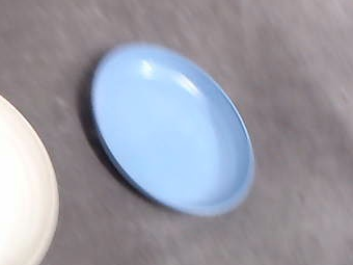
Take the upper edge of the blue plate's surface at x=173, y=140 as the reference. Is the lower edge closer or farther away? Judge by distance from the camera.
Closer
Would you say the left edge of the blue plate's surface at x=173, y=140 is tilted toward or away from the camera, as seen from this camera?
Toward
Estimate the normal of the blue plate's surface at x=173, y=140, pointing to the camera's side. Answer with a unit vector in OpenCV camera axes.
x=0.60, y=-0.50, z=-0.63
